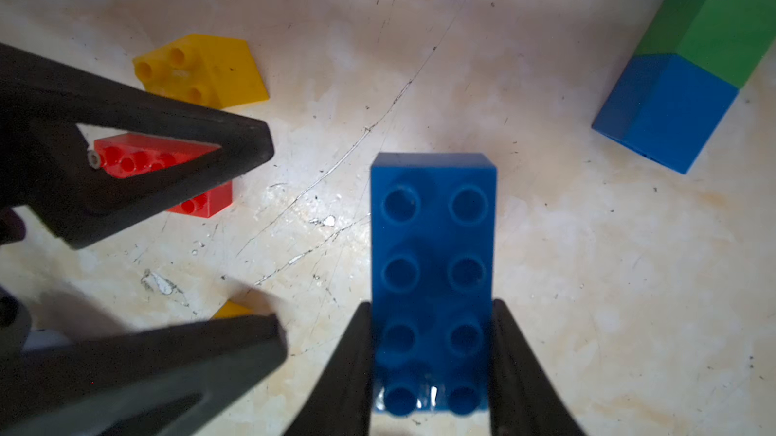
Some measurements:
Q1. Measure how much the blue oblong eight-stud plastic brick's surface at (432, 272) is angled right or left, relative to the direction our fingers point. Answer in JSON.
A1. {"direction": "right", "degrees": 1}

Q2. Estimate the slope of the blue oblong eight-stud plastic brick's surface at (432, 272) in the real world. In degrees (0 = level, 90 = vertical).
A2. 8 degrees.

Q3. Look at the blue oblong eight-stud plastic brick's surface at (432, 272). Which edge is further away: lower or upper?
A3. The lower edge.

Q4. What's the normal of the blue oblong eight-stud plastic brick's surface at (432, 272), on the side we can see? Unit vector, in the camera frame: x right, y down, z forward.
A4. (-0.09, 0.28, -0.96)

